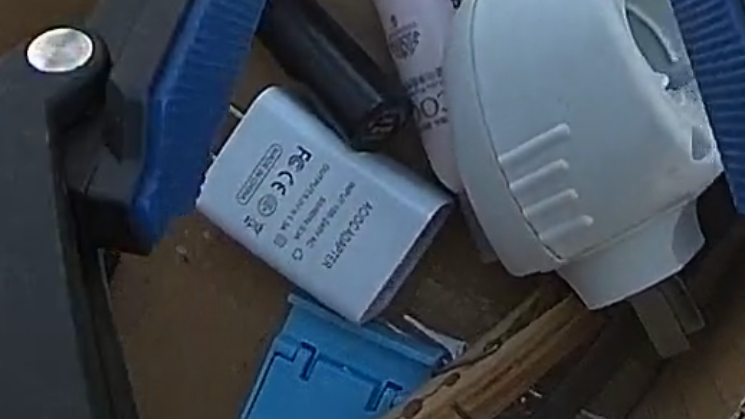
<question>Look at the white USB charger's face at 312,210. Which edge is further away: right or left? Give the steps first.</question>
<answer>Normal (right, down, forward): x=-0.28, y=0.06, z=-0.96
Result: left</answer>
